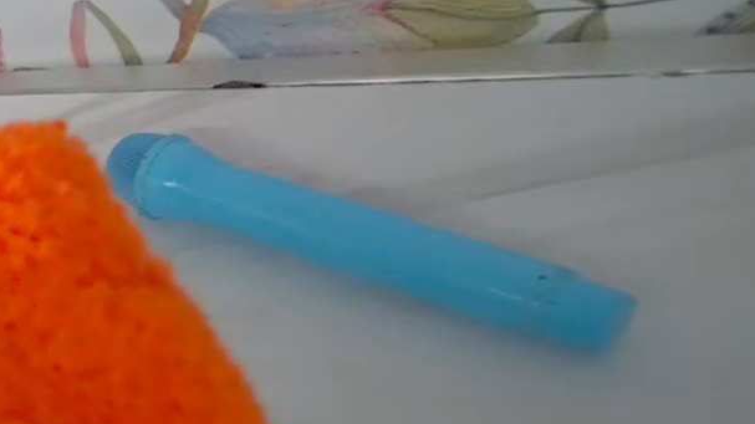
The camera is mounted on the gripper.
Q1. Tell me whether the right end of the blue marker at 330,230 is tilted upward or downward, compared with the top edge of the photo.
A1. down

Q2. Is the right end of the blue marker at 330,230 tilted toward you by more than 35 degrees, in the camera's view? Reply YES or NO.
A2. NO

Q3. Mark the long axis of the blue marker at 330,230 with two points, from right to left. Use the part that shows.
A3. 624,330 and 110,154

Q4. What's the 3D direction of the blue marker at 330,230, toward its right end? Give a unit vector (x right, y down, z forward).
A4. (0.88, 0.36, -0.32)

